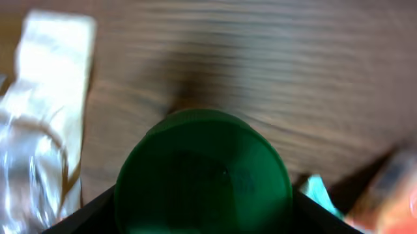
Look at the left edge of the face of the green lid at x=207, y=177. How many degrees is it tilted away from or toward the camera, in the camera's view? 4° toward
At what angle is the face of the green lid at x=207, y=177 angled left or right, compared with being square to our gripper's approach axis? 4° right
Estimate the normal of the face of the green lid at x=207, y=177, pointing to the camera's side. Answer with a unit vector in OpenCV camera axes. (0.07, 0.06, -1.00)
